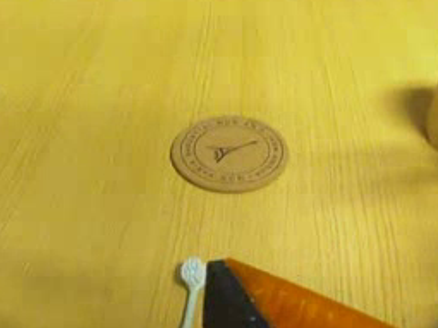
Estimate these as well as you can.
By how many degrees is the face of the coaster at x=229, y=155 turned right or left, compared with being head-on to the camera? 7 deg right
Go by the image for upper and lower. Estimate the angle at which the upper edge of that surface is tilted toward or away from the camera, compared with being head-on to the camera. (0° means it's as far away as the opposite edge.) 45 deg away from the camera
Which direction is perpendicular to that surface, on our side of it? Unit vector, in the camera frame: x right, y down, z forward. [0.07, -0.69, -0.72]
